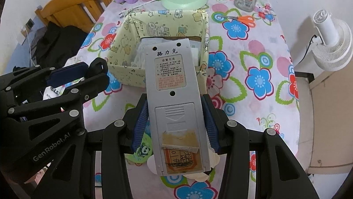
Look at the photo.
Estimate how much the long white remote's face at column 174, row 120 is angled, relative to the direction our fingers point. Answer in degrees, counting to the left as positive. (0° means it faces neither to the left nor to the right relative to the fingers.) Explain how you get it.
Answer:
Normal (right, down, forward): [-0.06, -0.17, -0.98]
Fingers: [-0.01, -0.50, 0.86]
Result: 5
